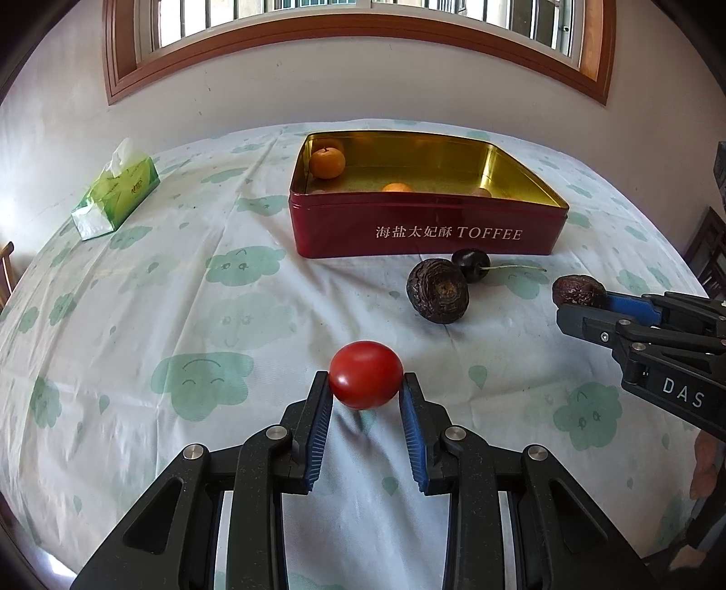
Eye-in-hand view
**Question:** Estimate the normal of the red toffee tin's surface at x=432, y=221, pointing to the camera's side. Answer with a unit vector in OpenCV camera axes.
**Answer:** (0.09, 0.71, -0.70)

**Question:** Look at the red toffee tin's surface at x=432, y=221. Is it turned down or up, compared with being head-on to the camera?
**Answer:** Down

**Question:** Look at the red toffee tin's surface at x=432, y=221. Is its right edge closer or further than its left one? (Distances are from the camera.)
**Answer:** Further

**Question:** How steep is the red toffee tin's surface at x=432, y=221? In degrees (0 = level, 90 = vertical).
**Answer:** 88°

